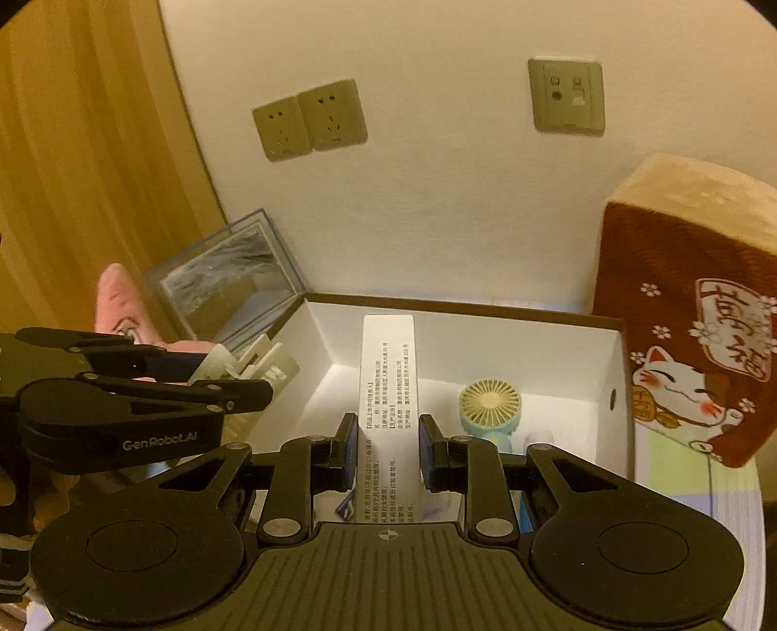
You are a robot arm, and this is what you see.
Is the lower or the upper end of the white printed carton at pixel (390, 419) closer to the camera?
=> lower
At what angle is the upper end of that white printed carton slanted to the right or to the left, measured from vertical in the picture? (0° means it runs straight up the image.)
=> left by 1 degree
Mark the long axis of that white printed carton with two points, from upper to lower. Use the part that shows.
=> (388, 314) and (391, 523)
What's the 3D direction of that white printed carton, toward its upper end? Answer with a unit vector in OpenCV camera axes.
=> x=-0.01, y=-0.76, z=0.65
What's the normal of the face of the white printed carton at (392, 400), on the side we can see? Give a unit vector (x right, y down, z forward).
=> x=-0.02, y=-0.66, z=-0.75
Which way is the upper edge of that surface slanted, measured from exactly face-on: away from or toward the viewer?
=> away
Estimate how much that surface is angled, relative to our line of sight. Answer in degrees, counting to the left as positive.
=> 1
